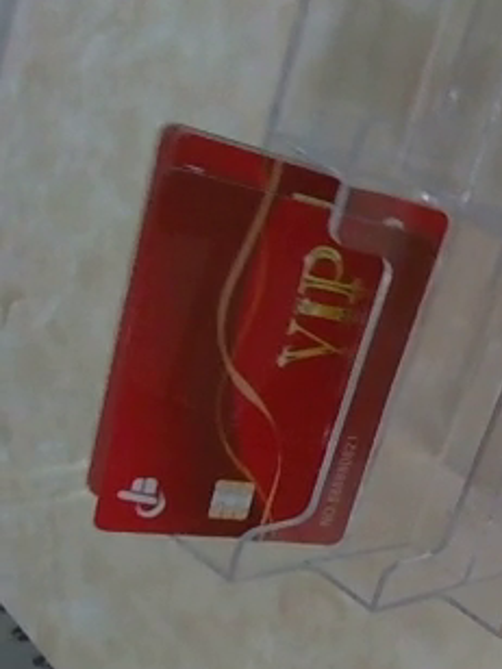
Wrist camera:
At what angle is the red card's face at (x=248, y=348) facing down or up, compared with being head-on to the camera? Down by 26 degrees
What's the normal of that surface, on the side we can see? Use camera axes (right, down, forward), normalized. [0.02, 0.43, -0.90]
